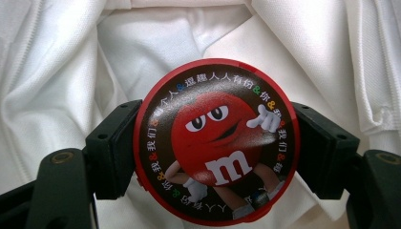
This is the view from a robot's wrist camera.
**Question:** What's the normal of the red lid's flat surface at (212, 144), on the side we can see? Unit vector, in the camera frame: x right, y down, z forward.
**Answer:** (0.02, -0.01, -1.00)

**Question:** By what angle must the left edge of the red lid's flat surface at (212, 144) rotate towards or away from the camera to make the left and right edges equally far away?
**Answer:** Turn it 4 degrees away from the camera.

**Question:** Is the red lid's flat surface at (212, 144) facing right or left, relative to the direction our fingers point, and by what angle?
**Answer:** 1 degree right.

